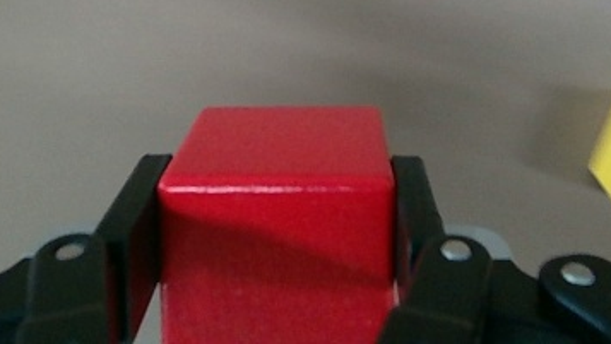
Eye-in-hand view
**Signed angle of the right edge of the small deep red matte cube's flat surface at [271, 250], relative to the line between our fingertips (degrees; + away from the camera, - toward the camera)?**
0

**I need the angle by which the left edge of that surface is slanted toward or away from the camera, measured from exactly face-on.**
4° away.

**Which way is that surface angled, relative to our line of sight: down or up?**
Down.

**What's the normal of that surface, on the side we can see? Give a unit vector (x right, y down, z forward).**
(-0.02, 0.37, -0.93)

